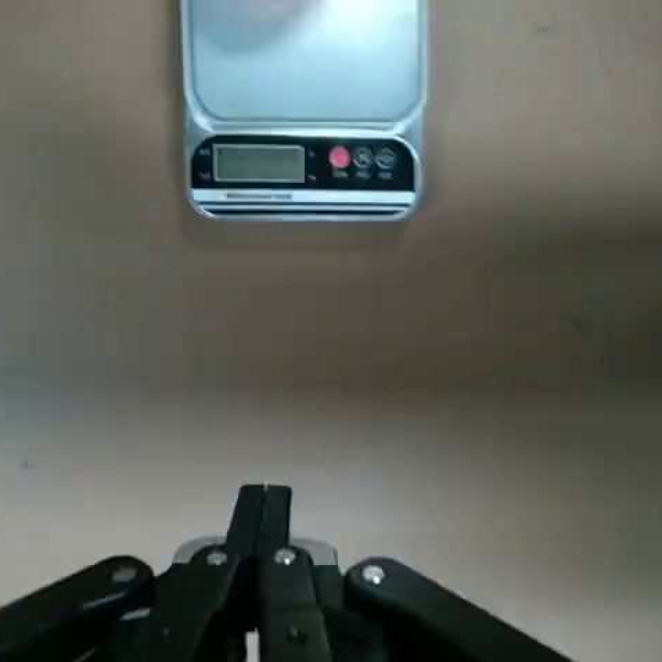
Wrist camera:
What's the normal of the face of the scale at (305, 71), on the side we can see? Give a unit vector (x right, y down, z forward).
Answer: [0.17, 0.08, -0.98]
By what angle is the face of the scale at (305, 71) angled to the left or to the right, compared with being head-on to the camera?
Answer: 7 deg right
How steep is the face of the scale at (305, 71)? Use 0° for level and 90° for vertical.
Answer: 0 deg
